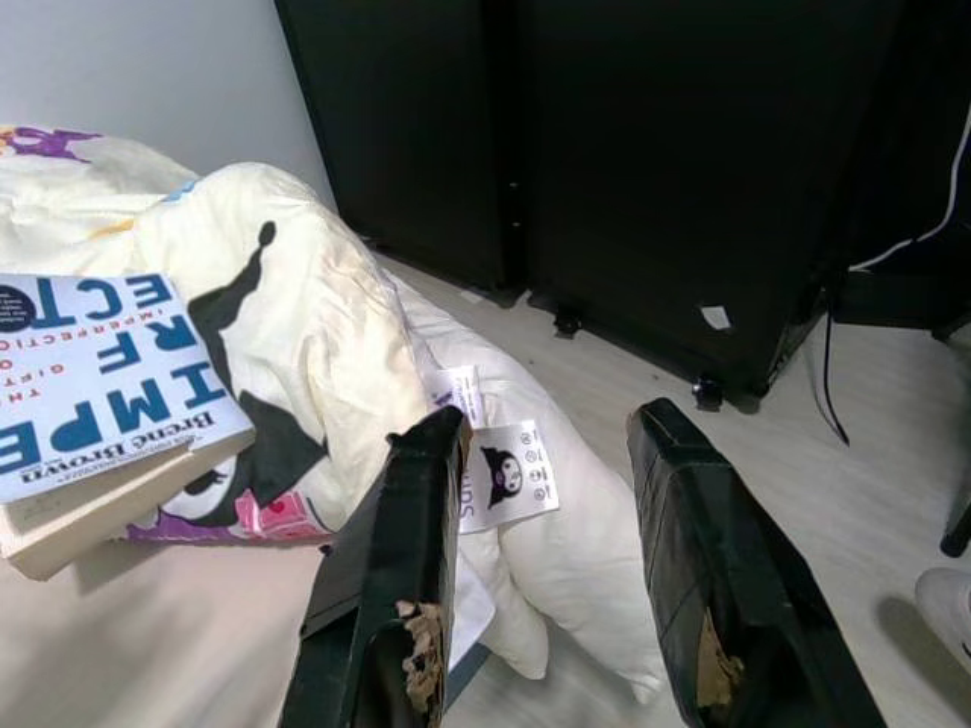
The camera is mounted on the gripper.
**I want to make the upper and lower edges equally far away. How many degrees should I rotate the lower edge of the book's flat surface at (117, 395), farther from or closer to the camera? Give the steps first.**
Normal (right, down, forward): (0.10, -0.72, -0.69)
Result: Turn it 46° farther from the camera

